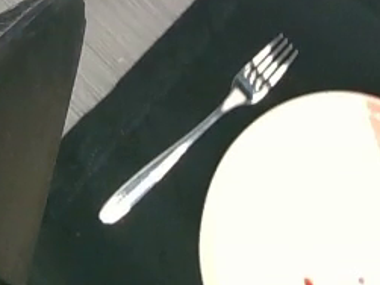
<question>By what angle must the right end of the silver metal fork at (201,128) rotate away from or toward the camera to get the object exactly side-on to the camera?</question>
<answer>Turn it toward the camera by 5 degrees.</answer>
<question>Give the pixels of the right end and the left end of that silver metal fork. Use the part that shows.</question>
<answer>(293,44) and (100,220)</answer>
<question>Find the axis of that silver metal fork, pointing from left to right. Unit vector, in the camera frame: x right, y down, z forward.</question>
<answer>(0.75, -0.65, 0.05)</answer>
